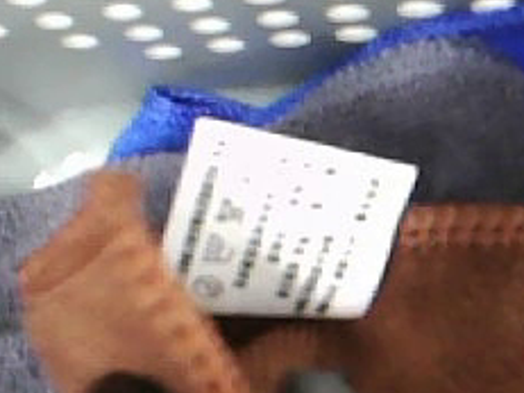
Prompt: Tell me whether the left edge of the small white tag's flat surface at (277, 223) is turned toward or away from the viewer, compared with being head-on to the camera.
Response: toward the viewer

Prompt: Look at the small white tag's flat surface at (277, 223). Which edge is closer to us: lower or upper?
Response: the upper edge

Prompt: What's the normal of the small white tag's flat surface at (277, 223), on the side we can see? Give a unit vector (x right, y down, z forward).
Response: (0.22, 0.50, -0.84)

